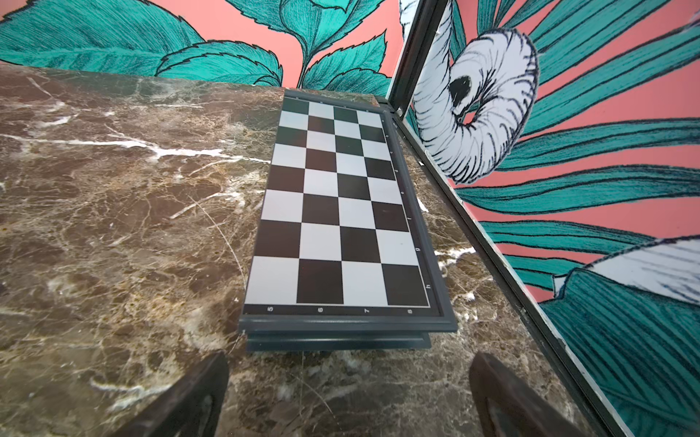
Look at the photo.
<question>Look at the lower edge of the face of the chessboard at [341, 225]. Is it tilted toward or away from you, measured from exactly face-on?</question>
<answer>toward</answer>
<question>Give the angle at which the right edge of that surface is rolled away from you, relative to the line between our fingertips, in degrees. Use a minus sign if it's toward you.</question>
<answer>11</answer>
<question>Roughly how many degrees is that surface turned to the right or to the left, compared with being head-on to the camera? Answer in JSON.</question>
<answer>{"direction": "right", "degrees": 13}</answer>
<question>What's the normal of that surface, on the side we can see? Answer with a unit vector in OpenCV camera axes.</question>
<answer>[0.20, -0.64, -0.74]</answer>
